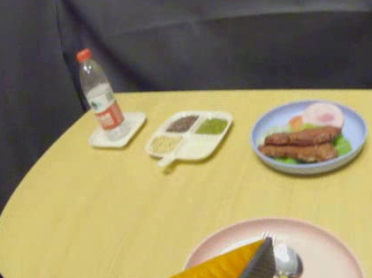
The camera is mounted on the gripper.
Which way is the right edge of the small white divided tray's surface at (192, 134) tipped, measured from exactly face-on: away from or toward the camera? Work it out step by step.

Normal (right, down, forward): (-0.30, -0.77, -0.56)
Result: toward

